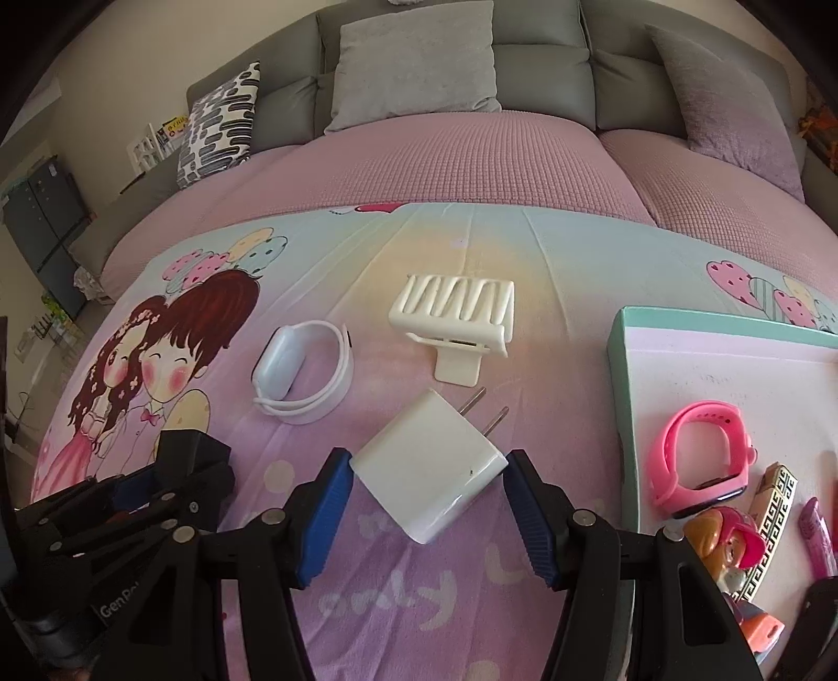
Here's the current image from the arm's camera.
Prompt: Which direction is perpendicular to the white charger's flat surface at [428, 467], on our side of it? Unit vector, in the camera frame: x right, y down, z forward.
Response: (-0.18, -0.44, -0.88)

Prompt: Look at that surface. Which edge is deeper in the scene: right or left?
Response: left

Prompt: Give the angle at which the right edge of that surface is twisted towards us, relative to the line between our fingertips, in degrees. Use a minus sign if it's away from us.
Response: 10

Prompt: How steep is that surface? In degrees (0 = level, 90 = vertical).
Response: 12°

